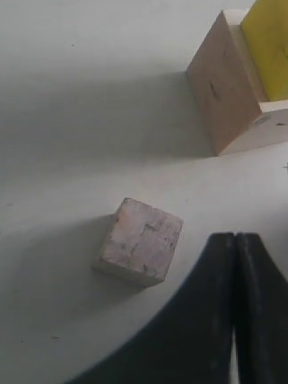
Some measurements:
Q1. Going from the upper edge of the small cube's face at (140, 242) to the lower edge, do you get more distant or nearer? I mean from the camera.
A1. Nearer.

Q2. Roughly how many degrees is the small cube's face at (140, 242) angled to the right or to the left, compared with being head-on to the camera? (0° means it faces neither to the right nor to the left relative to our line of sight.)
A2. Right by 12°.

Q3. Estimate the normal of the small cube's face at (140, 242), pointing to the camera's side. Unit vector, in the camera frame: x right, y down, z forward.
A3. [0.22, -0.29, -0.93]

